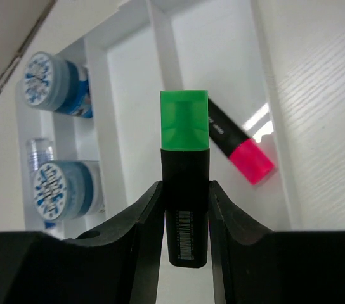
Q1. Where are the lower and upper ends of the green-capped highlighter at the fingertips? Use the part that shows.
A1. x=185, y=267 and x=187, y=90

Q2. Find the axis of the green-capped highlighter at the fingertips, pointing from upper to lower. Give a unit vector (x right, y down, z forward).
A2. [0.00, 0.98, 0.22]

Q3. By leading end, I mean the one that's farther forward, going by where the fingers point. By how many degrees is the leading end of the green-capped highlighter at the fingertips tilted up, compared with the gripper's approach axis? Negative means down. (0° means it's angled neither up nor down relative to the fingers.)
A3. 53

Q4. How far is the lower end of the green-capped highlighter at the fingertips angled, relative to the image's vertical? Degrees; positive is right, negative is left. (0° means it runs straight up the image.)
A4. -1

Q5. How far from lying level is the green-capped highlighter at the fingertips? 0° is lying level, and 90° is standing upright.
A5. 14 degrees

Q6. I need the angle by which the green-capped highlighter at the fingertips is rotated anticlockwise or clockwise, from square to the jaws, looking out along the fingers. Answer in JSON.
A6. {"direction": "clockwise", "degrees": 3}

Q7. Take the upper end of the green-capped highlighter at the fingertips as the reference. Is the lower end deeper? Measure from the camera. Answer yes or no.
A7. yes

